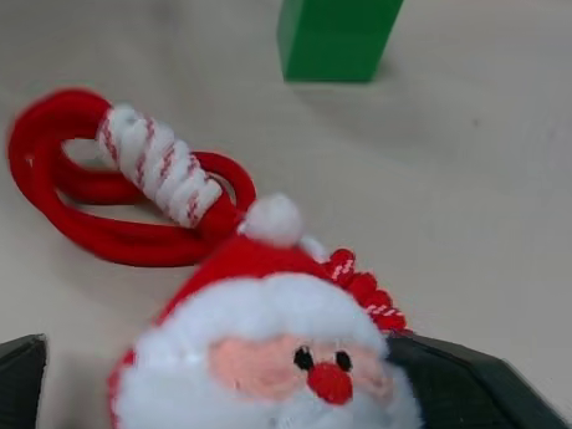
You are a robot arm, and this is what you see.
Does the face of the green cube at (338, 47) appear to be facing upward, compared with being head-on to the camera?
no
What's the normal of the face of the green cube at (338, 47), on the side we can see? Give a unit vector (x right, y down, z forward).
[0.06, 0.75, -0.65]
